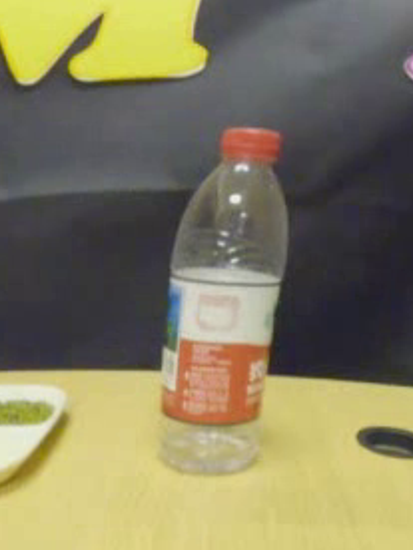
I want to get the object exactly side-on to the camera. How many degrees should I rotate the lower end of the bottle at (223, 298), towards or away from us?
Turn it 4° towards us.
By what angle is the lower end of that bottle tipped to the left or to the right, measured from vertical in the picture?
8° left.
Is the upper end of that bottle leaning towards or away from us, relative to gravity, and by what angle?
5° away.
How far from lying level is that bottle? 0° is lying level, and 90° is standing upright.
85°.
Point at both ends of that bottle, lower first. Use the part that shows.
(204, 473) and (255, 129)
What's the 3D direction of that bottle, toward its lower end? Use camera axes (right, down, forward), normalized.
x=-0.09, y=1.00, z=0.02
